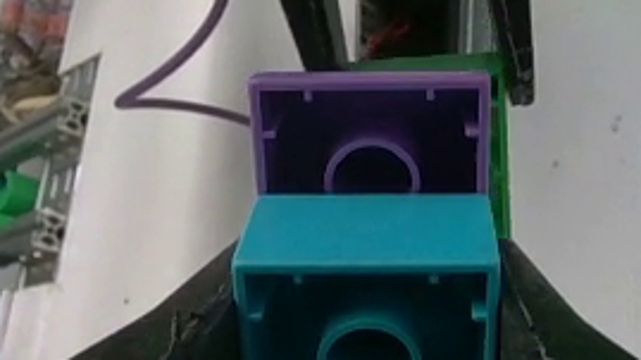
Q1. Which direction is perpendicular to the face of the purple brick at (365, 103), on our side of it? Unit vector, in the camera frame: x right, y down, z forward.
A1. x=-0.13, y=0.61, z=-0.78

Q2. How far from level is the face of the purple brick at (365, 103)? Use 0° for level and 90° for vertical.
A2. 67 degrees.

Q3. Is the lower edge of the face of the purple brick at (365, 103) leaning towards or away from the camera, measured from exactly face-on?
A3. Away.

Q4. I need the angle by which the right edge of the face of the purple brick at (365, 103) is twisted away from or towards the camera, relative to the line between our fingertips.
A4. 2 degrees towards.

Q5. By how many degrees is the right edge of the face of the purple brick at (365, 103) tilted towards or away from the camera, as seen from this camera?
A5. 6 degrees towards.

